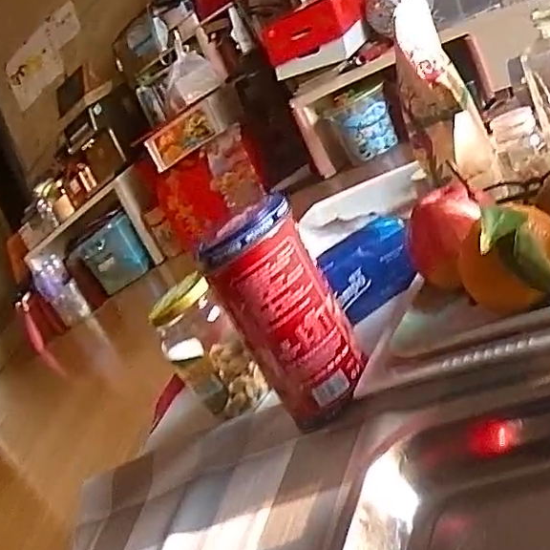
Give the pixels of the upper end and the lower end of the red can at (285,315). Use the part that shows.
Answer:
(235,216) and (340,412)
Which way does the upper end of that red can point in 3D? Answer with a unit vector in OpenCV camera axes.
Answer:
x=-0.49, y=-0.83, z=-0.26
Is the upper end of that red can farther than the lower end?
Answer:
no
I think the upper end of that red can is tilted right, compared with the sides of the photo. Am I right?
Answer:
no
